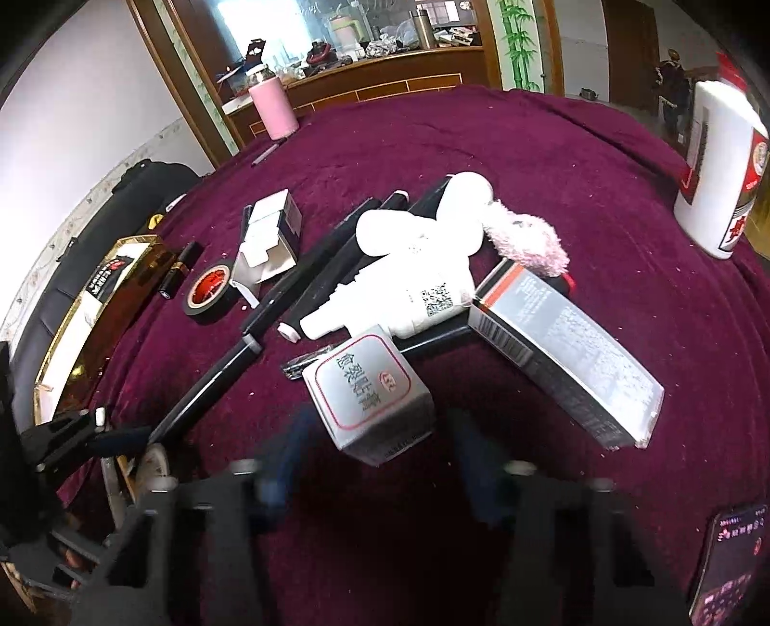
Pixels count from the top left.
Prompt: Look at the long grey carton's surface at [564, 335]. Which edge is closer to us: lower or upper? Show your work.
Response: Normal (right, down, forward): [-0.21, -0.43, -0.88]
Result: The lower edge

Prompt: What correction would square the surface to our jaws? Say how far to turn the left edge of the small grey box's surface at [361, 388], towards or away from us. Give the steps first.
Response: Normal (right, down, forward): [-0.24, -0.56, -0.79]
Line between the fingertips: [1.00, 0.00, 0.02]
Result: Turn it 15 degrees towards us

